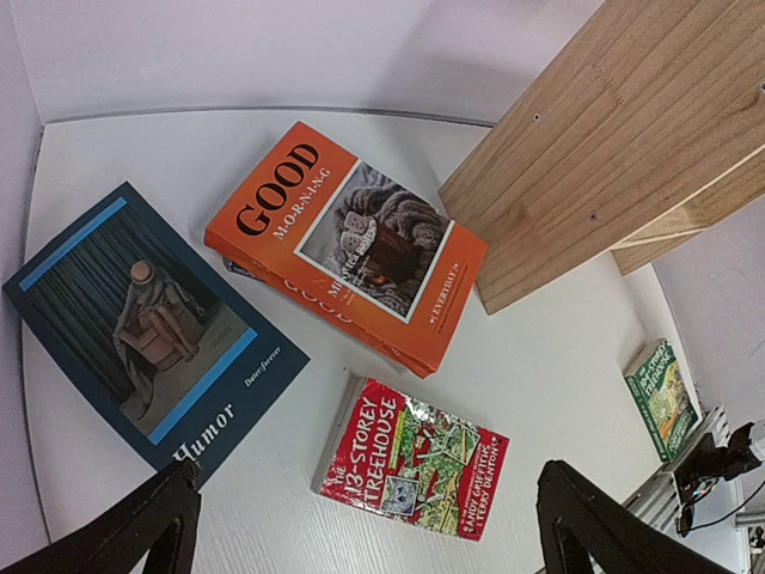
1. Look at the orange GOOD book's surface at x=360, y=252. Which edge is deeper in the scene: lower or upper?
upper
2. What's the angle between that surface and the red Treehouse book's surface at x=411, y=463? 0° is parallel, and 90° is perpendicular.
3°
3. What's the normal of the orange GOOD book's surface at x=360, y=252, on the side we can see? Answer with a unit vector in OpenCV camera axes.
(0.36, -0.29, -0.89)
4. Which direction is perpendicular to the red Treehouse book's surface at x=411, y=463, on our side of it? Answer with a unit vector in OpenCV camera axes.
(0.38, -0.34, -0.86)
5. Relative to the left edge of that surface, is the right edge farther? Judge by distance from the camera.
yes
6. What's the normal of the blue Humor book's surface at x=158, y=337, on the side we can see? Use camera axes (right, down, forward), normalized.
(0.39, -0.37, -0.85)
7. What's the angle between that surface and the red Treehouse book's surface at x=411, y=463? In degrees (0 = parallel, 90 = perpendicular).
2°
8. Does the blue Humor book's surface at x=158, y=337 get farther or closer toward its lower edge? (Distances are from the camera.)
closer
